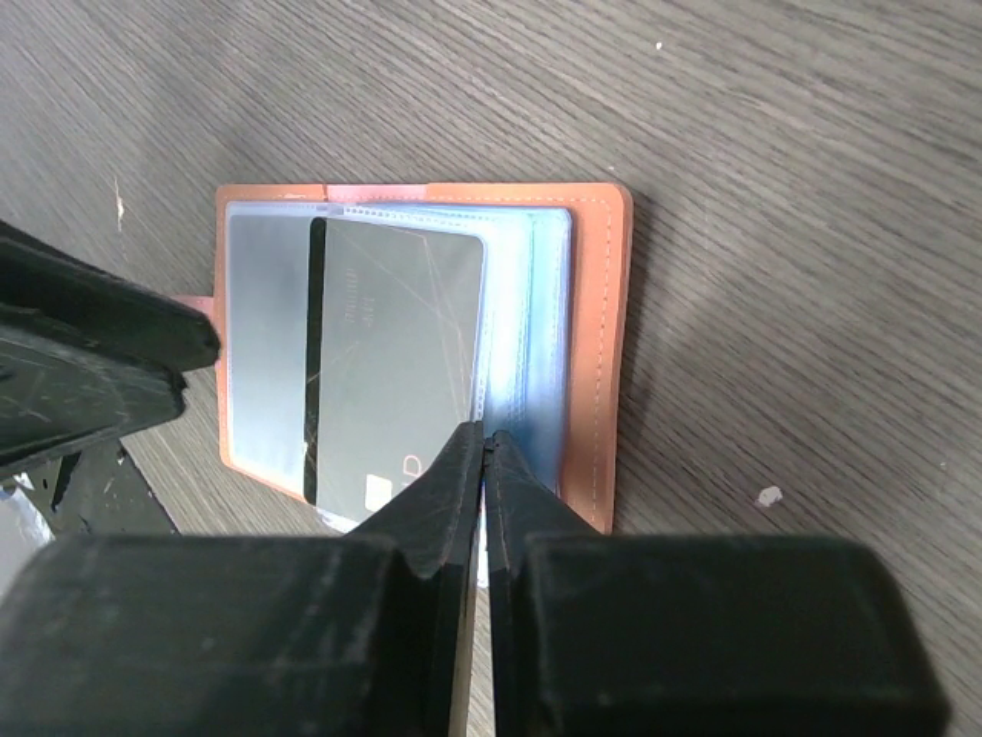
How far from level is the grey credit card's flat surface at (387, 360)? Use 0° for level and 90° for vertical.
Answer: 2 deg
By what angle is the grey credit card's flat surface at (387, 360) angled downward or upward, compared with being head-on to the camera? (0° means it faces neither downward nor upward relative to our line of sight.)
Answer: Down by 9 deg
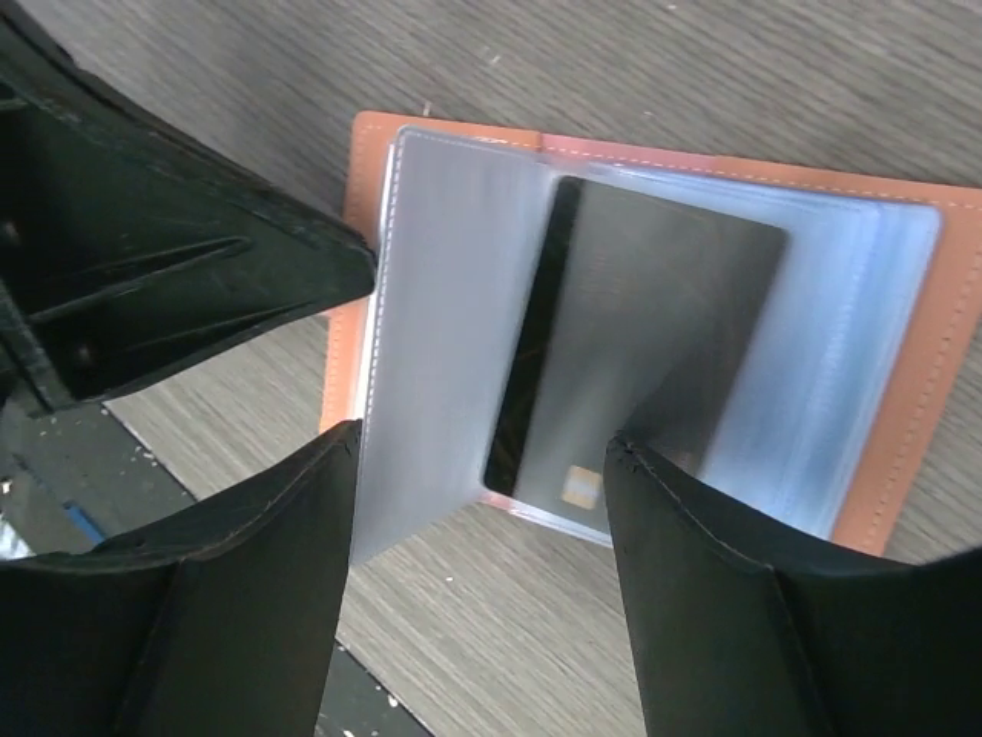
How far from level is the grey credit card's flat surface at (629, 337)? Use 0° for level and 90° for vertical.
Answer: 1 deg
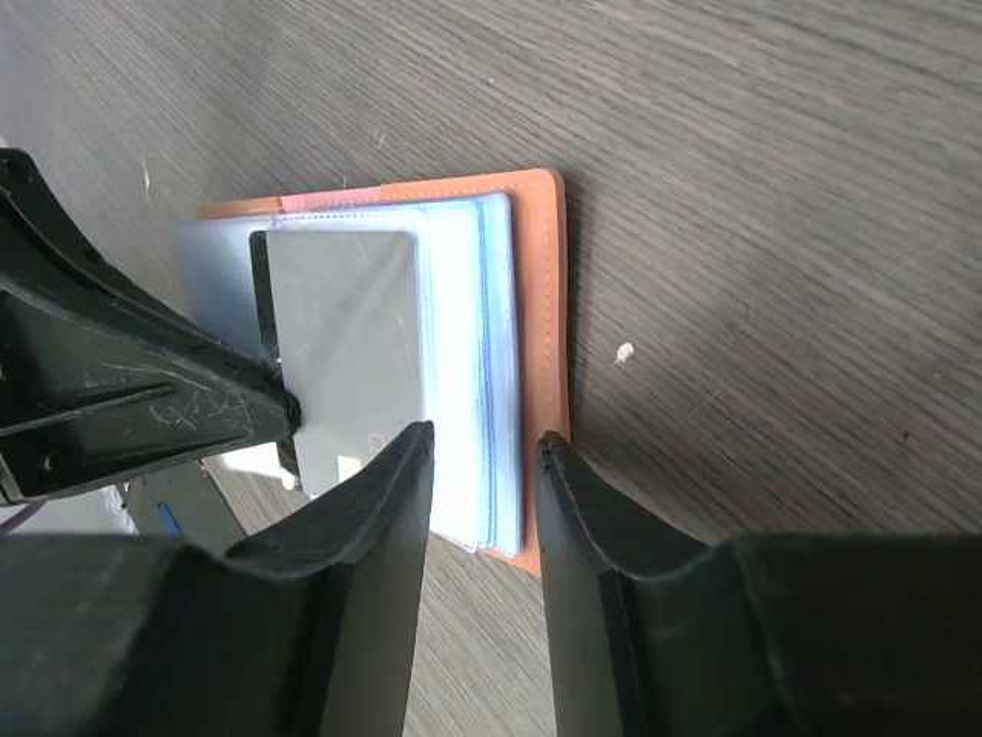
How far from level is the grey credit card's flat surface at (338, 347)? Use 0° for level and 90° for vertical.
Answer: 13 deg
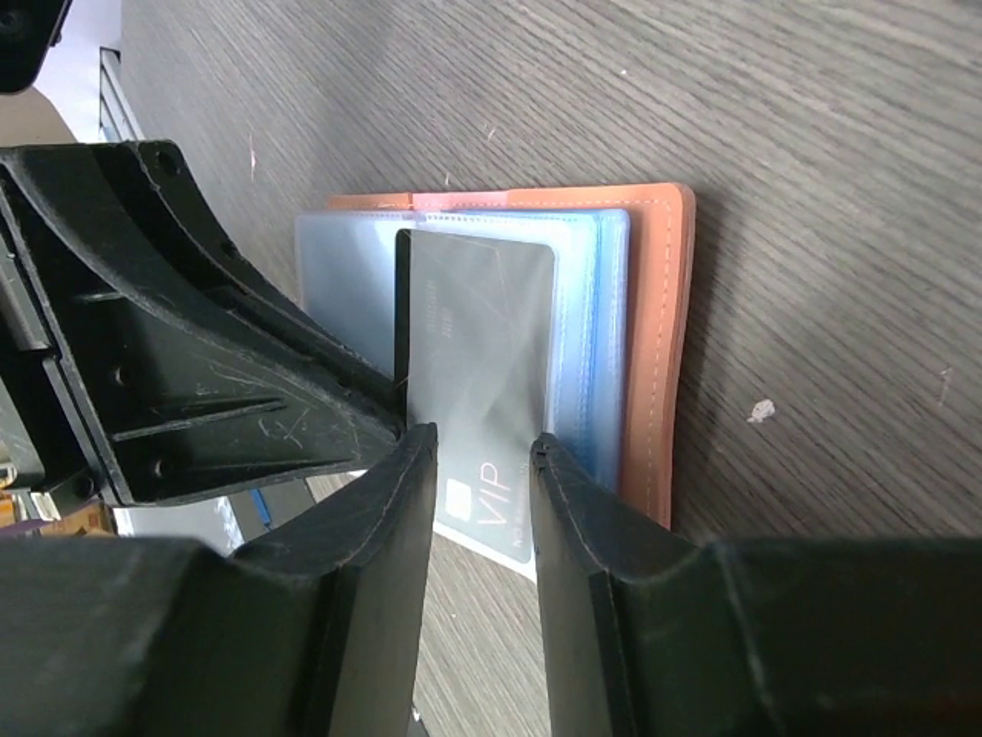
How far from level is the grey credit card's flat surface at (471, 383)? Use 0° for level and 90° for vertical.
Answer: 10 deg
